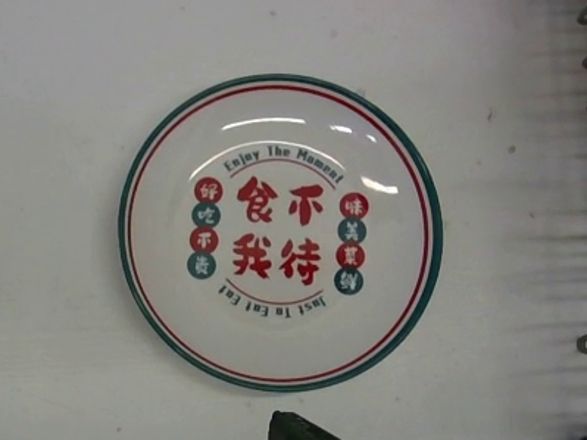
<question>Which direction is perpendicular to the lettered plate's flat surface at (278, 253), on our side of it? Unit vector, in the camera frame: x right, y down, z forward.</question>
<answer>[0.25, -0.26, -0.93]</answer>
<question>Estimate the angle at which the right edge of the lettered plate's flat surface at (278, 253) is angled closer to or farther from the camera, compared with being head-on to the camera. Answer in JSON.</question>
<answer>{"direction": "farther", "degrees": 14}</answer>
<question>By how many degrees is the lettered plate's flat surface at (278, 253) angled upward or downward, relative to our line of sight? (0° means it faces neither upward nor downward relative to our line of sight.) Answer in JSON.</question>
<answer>{"direction": "up", "degrees": 13}</answer>
